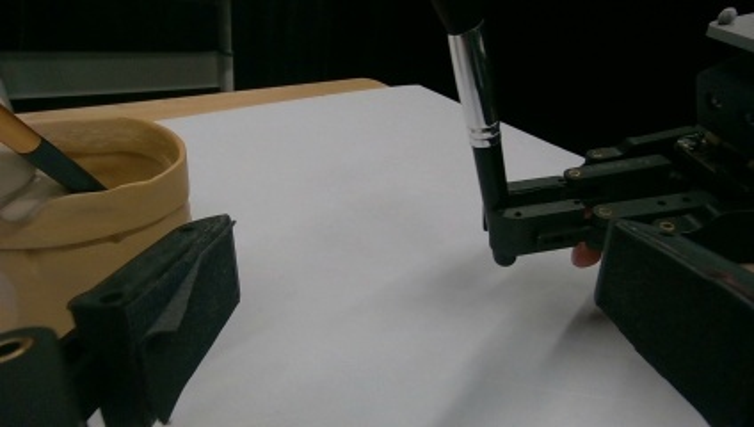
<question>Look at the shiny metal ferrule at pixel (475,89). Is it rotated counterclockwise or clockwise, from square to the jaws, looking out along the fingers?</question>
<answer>counterclockwise</answer>
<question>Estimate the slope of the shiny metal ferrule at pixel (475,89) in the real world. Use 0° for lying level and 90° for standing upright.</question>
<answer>61 deg</answer>
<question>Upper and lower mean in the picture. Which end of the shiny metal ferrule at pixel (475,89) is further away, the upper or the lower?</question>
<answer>the lower end</answer>
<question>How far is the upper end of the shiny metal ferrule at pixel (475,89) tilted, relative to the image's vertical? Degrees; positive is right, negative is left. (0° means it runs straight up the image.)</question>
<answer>-11</answer>
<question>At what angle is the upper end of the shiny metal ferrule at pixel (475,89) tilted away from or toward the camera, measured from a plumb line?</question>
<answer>12 deg toward the camera</answer>
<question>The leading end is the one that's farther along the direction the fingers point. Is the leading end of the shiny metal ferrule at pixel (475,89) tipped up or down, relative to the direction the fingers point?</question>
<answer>down</answer>
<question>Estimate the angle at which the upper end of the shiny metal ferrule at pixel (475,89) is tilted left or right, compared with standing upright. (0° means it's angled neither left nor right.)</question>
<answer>28 deg left</answer>
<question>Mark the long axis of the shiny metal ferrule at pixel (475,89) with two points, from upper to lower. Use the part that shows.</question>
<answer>(464,27) and (486,147)</answer>
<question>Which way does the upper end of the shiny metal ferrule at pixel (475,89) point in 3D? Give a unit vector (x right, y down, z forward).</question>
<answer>[-0.32, -0.76, -0.57]</answer>
